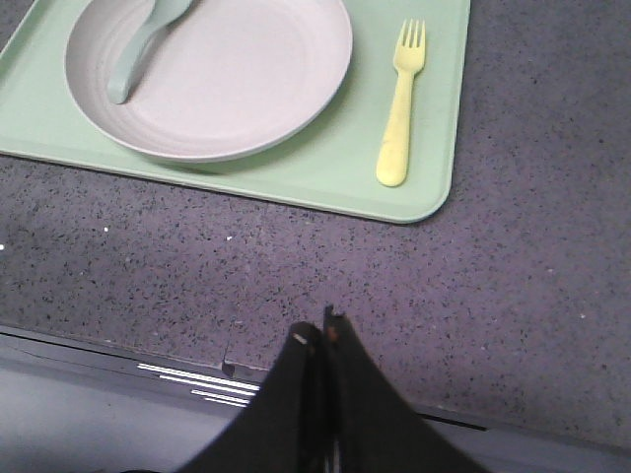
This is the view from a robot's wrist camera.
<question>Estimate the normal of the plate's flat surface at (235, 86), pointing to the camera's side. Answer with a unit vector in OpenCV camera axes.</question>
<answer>(-0.01, -0.40, -0.91)</answer>
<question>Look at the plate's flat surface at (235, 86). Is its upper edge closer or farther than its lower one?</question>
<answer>farther</answer>
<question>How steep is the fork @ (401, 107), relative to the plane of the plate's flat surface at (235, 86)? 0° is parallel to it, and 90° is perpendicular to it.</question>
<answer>3°</answer>
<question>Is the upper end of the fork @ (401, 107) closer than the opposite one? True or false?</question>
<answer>false</answer>
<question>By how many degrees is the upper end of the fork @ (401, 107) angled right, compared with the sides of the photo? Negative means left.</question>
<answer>9</answer>
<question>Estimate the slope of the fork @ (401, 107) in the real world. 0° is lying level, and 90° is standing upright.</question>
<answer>3°</answer>
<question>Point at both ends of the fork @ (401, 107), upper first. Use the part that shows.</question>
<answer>(414, 19) and (389, 186)</answer>
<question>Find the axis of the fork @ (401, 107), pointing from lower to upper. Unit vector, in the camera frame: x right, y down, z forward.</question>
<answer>(0.20, -0.88, 0.44)</answer>
